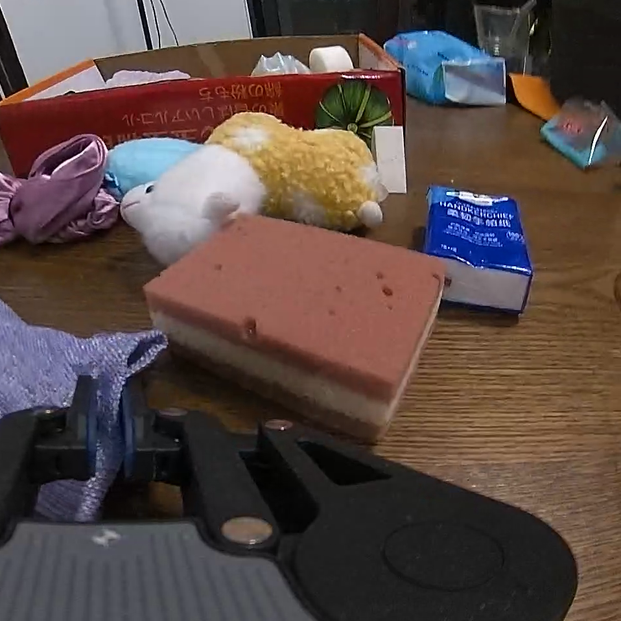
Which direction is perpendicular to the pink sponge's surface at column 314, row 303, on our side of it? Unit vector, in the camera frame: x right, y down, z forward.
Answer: (0.01, -0.77, -0.64)
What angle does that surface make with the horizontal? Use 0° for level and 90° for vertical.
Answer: 2°
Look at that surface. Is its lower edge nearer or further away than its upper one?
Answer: nearer
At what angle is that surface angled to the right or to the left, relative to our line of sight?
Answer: 2° to the right
